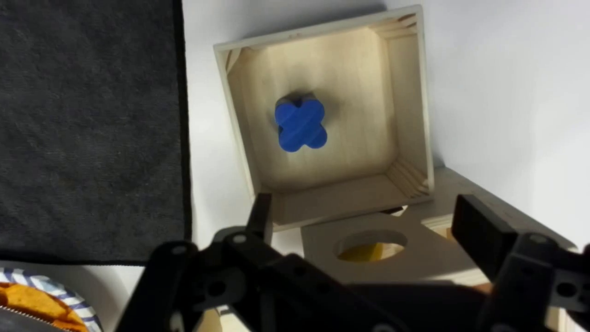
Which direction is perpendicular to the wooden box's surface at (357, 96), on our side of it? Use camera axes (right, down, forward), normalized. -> (0.05, 0.33, -0.94)
